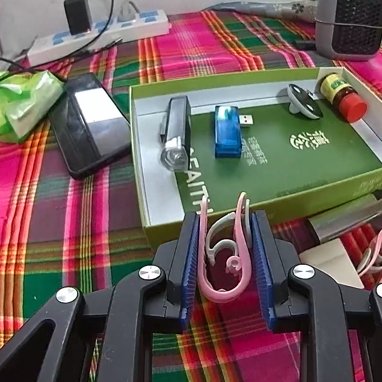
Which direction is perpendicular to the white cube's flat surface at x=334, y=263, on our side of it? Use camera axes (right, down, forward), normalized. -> x=-0.02, y=-0.56, z=-0.83
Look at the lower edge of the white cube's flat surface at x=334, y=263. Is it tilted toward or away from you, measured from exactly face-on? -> Toward.
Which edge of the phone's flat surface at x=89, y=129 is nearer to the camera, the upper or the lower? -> Lower.
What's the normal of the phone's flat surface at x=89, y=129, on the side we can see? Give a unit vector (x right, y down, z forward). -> x=-0.07, y=-0.56, z=-0.83
